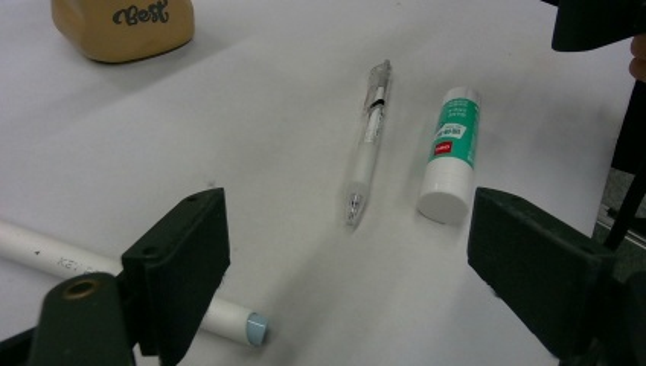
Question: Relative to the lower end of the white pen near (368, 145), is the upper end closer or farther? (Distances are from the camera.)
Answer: Farther.

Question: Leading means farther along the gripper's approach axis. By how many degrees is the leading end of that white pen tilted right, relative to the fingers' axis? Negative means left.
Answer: 16

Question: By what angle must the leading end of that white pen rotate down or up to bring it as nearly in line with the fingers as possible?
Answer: Turn it down by 35 degrees.

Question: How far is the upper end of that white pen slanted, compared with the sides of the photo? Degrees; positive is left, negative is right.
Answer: -11

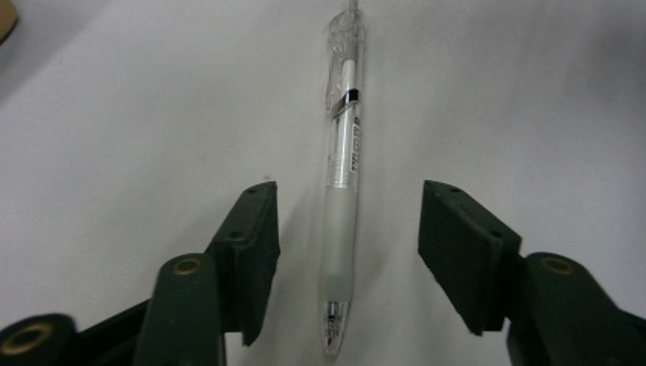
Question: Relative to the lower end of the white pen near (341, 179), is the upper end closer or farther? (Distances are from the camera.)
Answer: Farther.

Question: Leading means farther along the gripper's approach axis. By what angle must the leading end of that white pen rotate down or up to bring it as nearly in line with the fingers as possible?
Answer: Turn it down by 53 degrees.

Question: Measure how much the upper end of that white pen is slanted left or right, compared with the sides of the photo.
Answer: Right by 3 degrees.

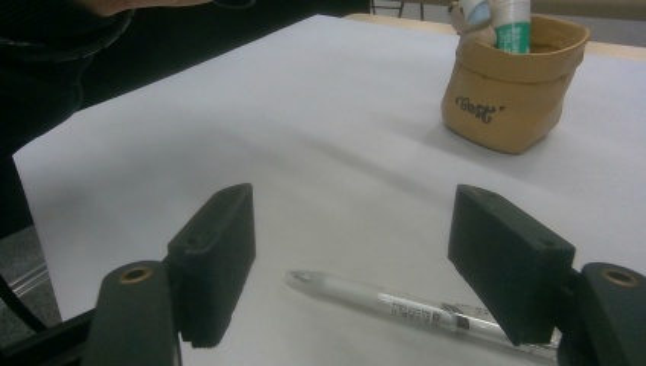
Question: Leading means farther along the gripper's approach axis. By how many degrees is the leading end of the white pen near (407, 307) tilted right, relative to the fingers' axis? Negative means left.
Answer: -66

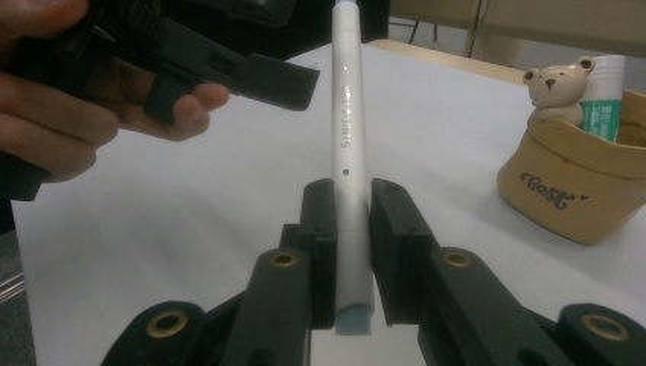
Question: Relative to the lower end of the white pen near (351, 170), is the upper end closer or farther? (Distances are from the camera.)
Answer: Farther.

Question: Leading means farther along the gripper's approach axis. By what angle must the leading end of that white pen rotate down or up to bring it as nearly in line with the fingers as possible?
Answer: Turn it down by 44 degrees.

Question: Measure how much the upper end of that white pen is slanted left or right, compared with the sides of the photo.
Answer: Left by 2 degrees.

